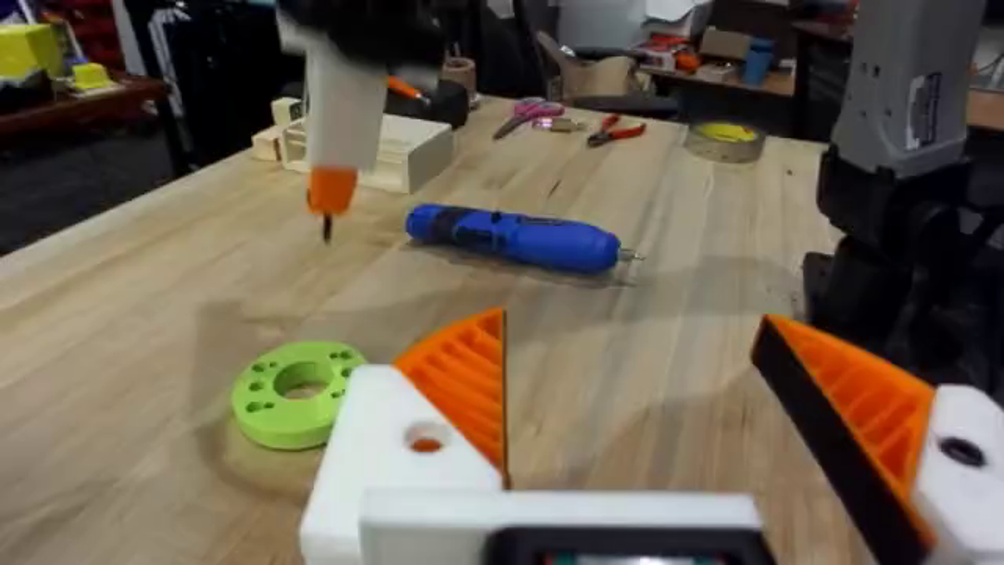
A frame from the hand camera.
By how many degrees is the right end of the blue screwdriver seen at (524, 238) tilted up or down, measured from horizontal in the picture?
down by 10°

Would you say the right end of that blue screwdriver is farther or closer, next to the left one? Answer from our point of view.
closer

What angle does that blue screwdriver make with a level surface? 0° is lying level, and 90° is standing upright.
1°

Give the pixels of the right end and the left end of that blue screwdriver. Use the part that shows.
(643, 260) and (407, 217)

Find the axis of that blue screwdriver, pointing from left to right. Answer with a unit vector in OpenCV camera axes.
[0.94, 0.19, -0.29]

